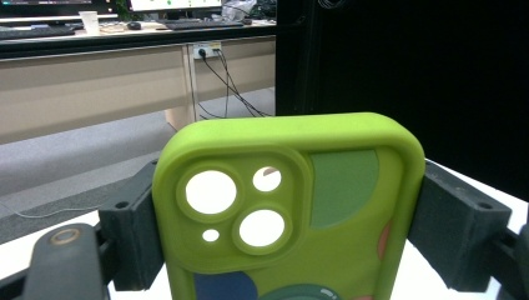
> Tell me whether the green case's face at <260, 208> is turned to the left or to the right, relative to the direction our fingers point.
To the right
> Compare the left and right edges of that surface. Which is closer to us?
The left edge
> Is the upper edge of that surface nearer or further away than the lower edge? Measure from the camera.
Nearer
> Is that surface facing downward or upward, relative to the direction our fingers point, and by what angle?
4 degrees downward
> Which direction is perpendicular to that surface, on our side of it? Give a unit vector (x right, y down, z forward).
x=0.14, y=0.37, z=-0.92
